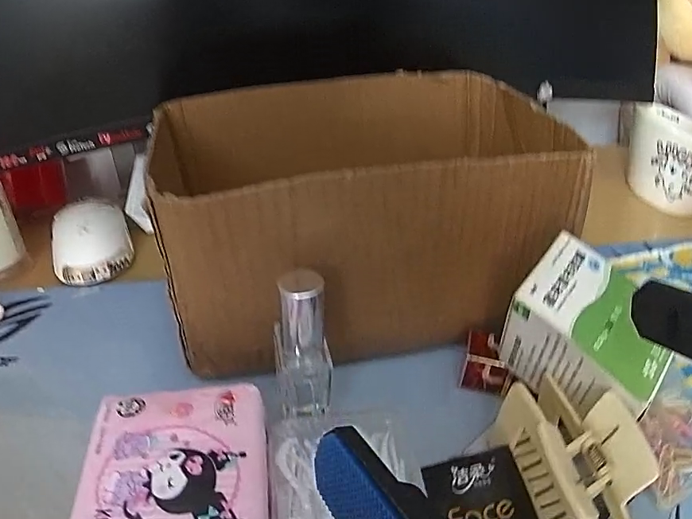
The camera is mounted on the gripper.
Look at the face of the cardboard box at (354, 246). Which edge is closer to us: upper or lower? the upper edge
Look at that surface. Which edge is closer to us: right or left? the left edge
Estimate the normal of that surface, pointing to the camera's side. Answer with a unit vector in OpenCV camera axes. x=0.22, y=0.56, z=-0.80
